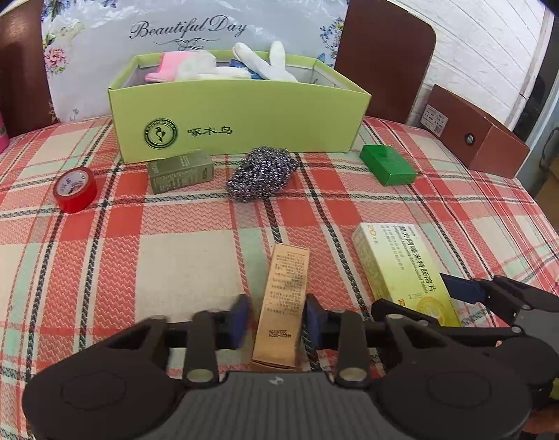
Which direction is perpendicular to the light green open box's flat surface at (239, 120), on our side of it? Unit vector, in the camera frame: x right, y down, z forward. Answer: x=0.29, y=0.75, z=-0.59
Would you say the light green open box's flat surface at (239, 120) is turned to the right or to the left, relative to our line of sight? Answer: right
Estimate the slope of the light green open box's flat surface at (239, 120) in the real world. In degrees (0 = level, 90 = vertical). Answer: 89°
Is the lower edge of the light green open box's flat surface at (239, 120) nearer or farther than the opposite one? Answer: farther
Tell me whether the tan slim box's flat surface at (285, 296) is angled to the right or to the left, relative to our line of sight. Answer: right
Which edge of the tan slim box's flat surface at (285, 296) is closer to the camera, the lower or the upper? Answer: the lower edge
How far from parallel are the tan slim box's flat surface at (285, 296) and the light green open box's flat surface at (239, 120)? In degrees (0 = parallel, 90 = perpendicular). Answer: 89°
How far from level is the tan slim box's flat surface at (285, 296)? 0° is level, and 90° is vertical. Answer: 3°
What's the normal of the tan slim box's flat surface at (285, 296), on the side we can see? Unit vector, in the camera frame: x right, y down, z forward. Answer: x=0.13, y=-0.65, z=-0.75
